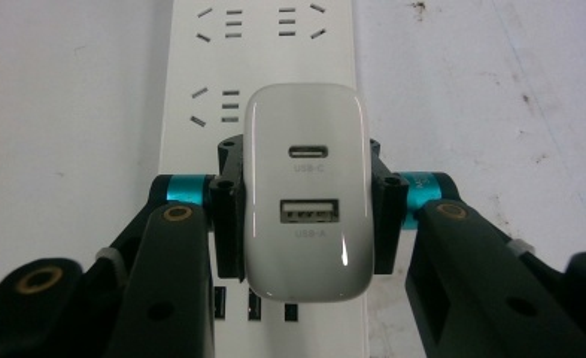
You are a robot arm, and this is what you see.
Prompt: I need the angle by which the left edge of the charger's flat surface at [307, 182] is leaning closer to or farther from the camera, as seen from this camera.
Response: 3° closer to the camera

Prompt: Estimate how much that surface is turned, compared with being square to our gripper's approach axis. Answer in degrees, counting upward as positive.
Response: 30

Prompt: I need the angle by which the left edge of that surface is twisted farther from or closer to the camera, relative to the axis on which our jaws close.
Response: 4° farther from the camera

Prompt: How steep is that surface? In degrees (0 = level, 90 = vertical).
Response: 0°

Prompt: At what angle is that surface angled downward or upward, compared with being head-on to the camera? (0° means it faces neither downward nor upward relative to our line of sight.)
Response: 12° upward

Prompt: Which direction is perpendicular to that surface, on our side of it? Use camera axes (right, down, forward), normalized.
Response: x=0.01, y=-0.21, z=-0.98

